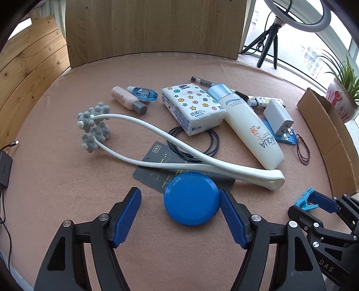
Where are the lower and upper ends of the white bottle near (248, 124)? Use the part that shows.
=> (276, 168) and (213, 83)
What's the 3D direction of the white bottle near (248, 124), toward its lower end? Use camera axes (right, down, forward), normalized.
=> [0.42, 0.81, -0.40]
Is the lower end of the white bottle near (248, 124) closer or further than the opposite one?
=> closer
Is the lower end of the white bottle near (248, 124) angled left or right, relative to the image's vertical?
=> right
